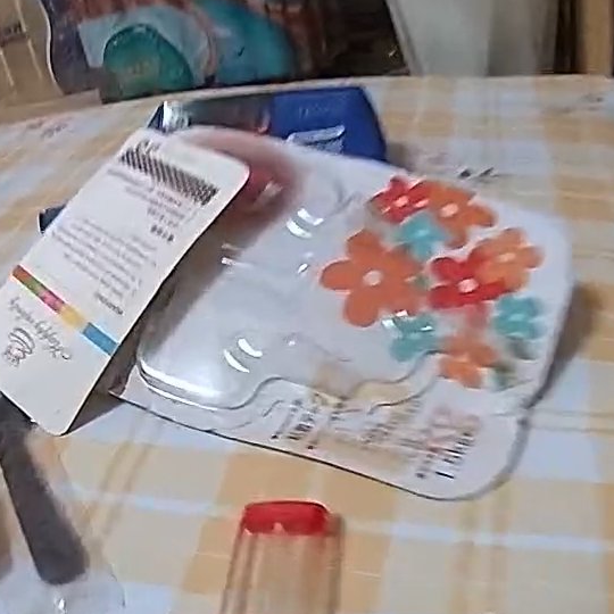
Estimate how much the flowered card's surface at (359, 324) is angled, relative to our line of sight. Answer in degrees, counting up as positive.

22

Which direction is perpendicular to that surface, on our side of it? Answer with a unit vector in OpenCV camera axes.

[-0.12, -0.40, -0.91]

